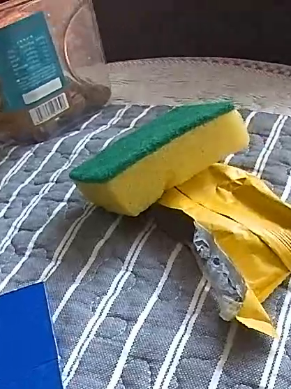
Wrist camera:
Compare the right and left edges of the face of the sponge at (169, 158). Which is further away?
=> right
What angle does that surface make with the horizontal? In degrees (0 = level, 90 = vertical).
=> 68 degrees
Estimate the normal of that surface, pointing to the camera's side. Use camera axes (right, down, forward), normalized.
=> (0.42, 0.13, -0.90)
